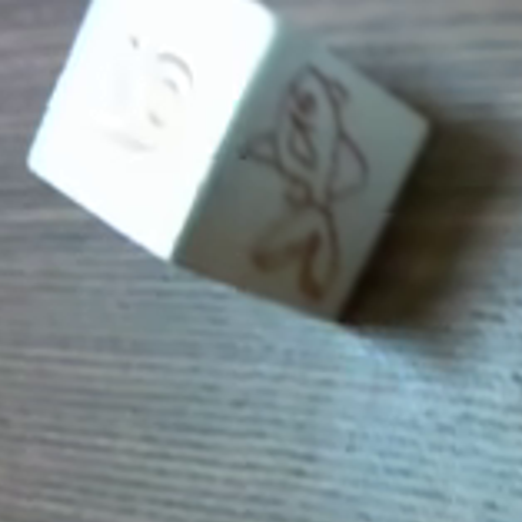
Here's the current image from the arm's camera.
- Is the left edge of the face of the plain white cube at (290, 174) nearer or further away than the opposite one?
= nearer
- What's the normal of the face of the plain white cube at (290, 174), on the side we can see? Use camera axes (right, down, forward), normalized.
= [0.57, 0.37, -0.73]
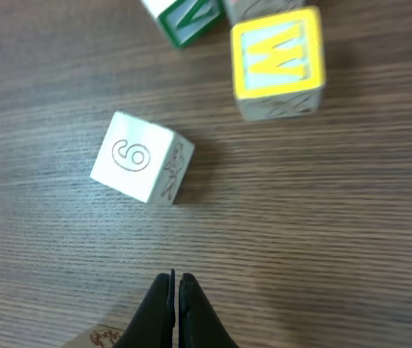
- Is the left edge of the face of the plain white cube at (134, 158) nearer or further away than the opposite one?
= further away
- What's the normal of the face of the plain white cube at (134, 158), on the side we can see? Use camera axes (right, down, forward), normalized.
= [-0.24, -0.12, -0.96]
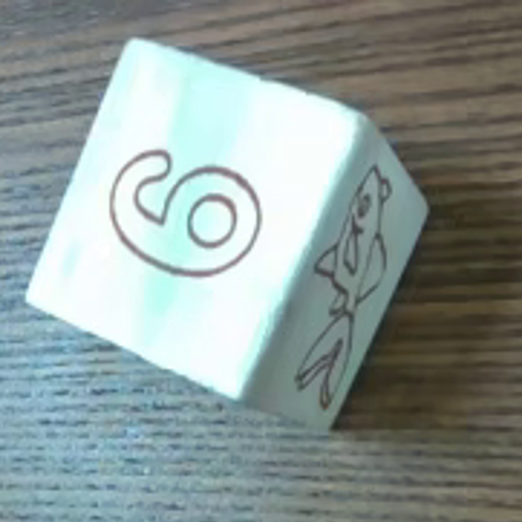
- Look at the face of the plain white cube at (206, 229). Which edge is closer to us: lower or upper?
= lower
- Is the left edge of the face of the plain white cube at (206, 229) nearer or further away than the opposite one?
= further away
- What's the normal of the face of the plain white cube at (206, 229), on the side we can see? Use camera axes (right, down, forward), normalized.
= [-0.38, -0.26, -0.89]
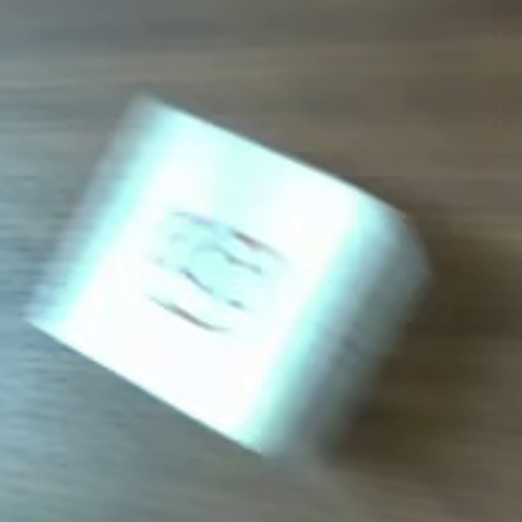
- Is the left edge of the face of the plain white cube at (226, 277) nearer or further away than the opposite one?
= further away
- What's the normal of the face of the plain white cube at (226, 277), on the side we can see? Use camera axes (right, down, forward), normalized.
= [-0.23, -0.20, -0.95]
